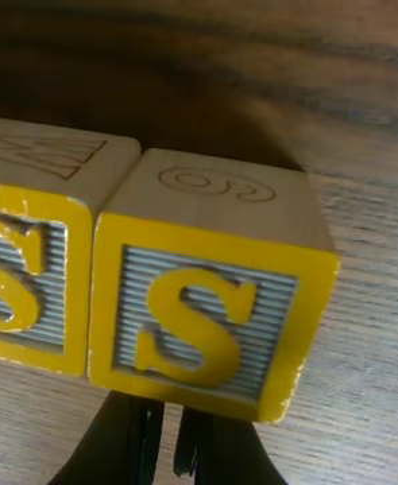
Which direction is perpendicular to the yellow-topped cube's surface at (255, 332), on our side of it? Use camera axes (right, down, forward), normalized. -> (-0.09, 0.45, -0.89)
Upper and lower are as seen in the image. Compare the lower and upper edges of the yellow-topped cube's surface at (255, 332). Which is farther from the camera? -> Lower
